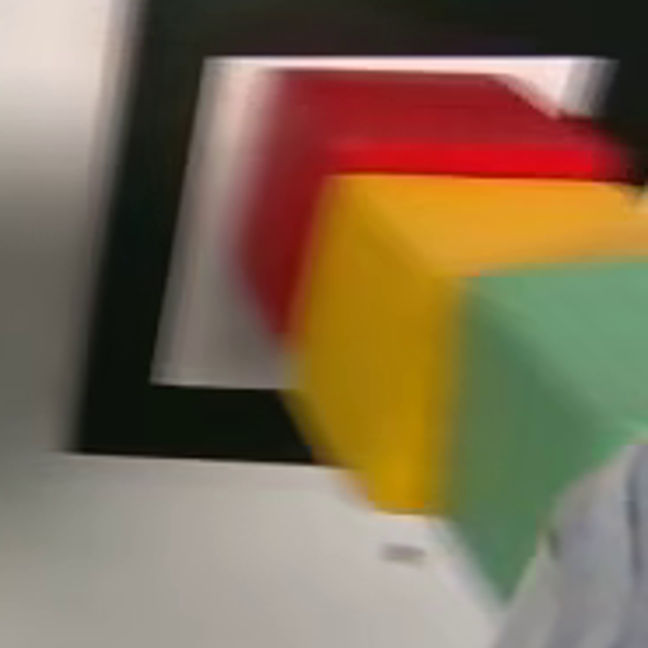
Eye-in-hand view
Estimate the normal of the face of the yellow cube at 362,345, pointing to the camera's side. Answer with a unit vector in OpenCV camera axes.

x=-0.93, y=-0.04, z=-0.35

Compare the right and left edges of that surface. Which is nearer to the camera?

right

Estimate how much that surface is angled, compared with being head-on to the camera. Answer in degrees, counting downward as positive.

-6

